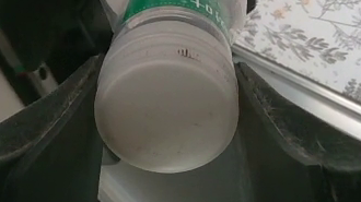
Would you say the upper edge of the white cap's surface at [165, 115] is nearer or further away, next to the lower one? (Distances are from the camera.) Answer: nearer
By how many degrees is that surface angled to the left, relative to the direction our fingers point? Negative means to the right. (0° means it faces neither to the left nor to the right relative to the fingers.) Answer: 2
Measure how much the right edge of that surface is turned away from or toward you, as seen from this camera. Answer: toward by 4°
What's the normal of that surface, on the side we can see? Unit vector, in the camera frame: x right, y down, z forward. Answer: [-0.03, 0.50, -0.86]
